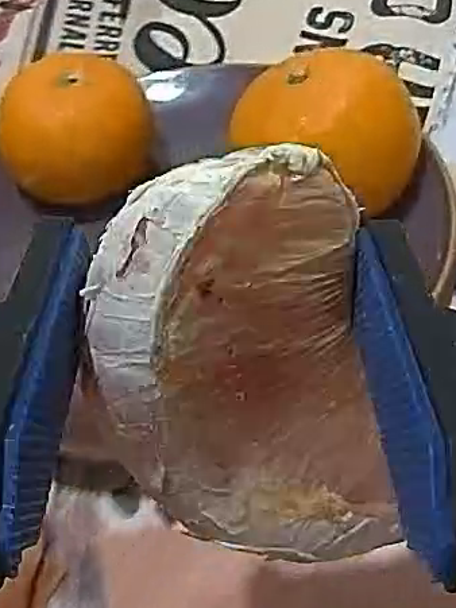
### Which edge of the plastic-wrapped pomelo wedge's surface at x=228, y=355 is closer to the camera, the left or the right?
the left edge

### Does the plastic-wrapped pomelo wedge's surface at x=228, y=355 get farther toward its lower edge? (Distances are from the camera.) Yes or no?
yes

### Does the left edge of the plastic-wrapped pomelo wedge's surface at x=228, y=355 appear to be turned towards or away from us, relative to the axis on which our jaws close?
towards us

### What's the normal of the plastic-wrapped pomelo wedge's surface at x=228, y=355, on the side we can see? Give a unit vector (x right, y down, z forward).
(0.47, 0.44, -0.76)

